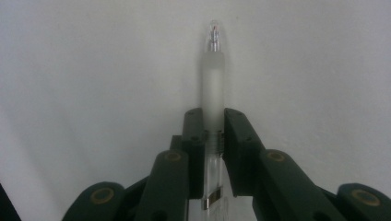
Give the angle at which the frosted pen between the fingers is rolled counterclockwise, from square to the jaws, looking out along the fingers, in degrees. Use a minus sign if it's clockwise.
1
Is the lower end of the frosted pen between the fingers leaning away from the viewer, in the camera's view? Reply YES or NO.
YES
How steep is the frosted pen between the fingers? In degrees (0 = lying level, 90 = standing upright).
3 deg
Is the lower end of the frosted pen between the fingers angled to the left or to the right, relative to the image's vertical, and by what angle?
0 deg
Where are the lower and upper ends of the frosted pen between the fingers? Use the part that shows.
x=212, y=220 and x=214, y=21
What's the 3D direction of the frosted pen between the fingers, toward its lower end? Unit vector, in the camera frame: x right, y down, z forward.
[0.01, 0.99, 0.16]
